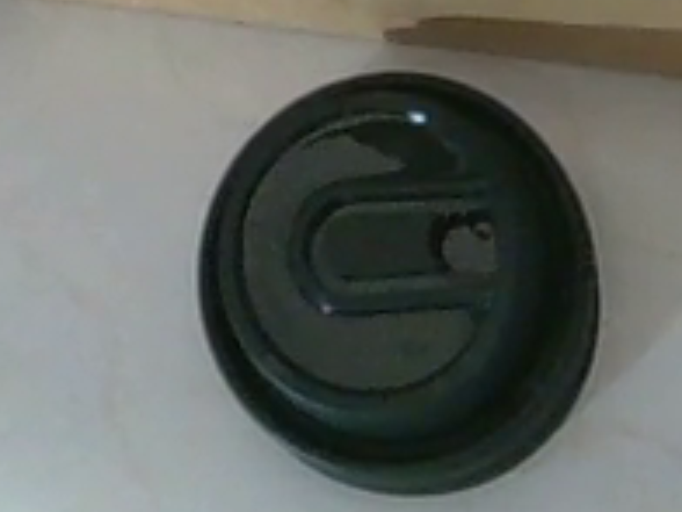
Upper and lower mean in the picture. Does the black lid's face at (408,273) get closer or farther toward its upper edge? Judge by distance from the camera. farther
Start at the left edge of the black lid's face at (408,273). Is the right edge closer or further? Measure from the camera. closer
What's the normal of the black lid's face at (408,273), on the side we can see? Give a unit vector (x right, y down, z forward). (-0.28, -0.27, -0.92)
